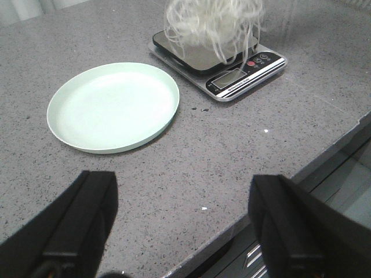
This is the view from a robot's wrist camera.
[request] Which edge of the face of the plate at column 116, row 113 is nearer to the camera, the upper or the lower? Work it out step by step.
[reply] Normal (right, down, forward): [-0.06, -0.65, -0.75]
Result: lower
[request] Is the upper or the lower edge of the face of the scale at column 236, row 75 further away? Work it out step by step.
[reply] Normal (right, down, forward): [-0.04, -0.65, -0.76]
Result: upper
